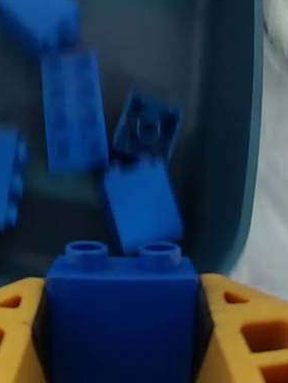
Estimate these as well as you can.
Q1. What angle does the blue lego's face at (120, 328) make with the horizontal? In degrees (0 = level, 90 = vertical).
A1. 19 degrees

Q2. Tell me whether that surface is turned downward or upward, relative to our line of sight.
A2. Downward

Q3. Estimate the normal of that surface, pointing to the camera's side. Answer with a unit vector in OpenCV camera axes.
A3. x=0.03, y=0.13, z=-0.99

